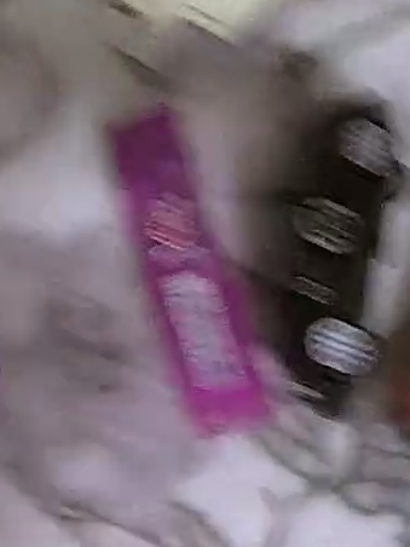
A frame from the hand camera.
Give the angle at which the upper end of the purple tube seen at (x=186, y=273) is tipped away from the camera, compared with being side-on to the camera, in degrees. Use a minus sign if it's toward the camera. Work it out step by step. Ends: upper (x=138, y=113); lower (x=238, y=431)
Axis, lower to upper (right, down, forward): x=-0.30, y=-0.95, z=0.10
Result: 7
